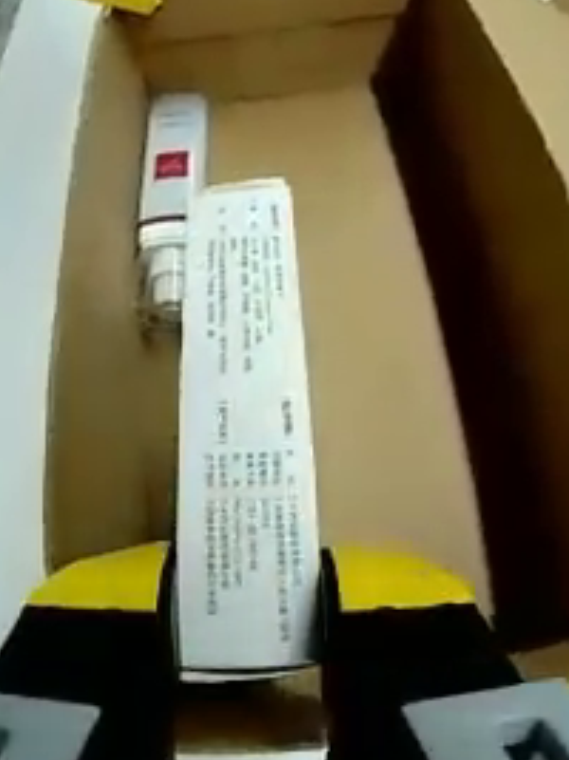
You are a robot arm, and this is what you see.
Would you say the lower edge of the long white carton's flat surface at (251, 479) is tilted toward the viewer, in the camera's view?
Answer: Yes.
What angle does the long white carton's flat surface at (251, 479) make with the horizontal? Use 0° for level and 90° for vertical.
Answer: 4°.
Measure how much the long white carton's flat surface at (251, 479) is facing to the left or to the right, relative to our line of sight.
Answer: 3° left.
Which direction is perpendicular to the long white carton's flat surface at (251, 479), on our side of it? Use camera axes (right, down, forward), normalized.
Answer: [-0.01, -0.38, -0.92]
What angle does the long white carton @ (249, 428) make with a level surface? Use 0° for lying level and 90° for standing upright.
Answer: 0°.
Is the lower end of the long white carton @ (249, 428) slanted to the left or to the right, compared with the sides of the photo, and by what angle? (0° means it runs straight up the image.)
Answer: 2° right.
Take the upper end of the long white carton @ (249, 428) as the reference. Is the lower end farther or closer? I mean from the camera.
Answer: Closer.
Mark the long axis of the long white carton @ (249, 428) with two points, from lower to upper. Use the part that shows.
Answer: (259, 672) and (239, 181)
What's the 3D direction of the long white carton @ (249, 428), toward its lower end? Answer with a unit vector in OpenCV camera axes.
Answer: [0.06, 0.93, -0.36]
